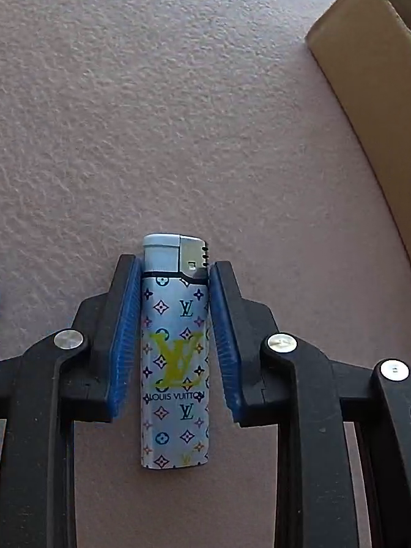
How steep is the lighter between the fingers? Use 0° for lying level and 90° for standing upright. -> 6 degrees
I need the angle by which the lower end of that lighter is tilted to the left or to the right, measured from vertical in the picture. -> 0 degrees
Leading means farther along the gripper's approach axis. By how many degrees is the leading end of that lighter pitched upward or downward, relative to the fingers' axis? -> 55 degrees upward
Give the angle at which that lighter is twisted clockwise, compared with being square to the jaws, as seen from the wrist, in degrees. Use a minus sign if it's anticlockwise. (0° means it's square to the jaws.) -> 0
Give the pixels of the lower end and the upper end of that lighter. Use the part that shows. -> (175, 469) and (175, 233)
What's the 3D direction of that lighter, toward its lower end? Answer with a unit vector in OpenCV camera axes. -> [0.02, 1.00, -0.07]
